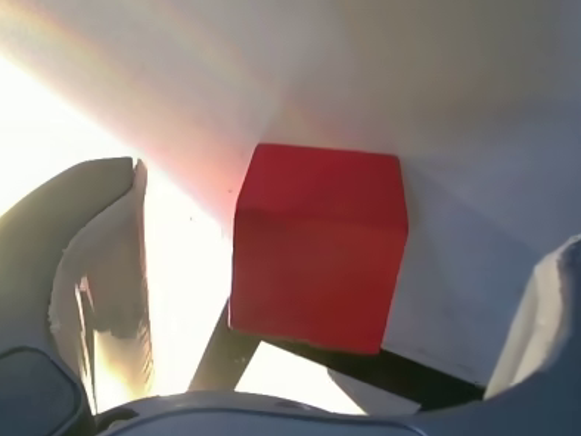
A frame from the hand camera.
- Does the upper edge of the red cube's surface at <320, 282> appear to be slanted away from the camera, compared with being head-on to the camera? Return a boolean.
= false
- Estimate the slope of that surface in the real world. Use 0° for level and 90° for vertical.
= 1 degree
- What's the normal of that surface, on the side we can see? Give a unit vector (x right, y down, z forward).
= (-0.08, 0.50, -0.86)
